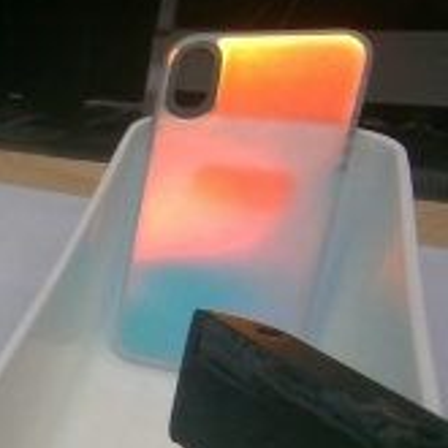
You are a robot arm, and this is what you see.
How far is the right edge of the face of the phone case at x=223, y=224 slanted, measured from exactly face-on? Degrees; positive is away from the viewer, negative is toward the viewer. 15
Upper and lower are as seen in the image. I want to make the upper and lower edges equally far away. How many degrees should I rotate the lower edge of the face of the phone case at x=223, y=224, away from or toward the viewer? Turn it 1° toward the viewer.
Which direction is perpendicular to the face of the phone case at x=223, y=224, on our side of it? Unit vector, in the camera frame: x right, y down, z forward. [0.25, 0.02, -0.97]
